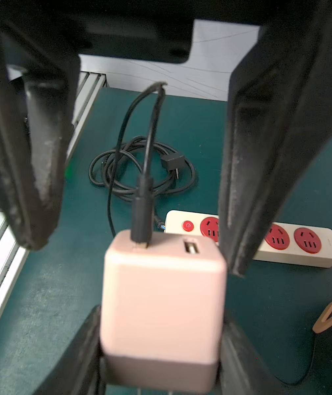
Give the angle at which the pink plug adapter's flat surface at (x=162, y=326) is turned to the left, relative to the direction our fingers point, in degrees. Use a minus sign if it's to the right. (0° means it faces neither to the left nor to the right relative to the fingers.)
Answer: -1
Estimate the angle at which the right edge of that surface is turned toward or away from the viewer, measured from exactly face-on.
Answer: 3° away
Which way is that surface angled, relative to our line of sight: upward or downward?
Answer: Down
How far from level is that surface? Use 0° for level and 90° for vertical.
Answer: 45°
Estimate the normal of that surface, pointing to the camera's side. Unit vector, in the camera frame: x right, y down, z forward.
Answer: (0.07, 0.11, -0.99)
